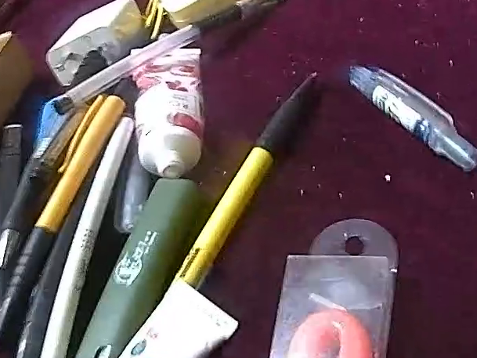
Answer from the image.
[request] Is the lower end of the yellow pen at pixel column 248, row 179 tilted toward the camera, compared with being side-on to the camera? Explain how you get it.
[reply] Ends: lower column 184, row 284; upper column 316, row 76
Axis, upper to lower (right, down, forward): x=-0.49, y=0.76, z=-0.43
Result: Yes
